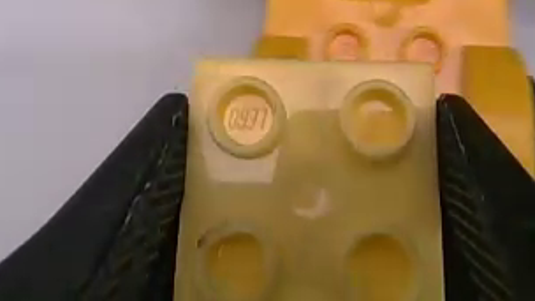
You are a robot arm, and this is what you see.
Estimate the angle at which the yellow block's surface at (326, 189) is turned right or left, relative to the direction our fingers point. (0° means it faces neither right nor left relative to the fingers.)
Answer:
0 deg
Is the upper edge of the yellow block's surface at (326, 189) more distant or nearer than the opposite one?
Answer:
nearer
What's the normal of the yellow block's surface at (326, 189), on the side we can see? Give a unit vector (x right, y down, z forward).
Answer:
x=-0.05, y=0.14, z=-0.99
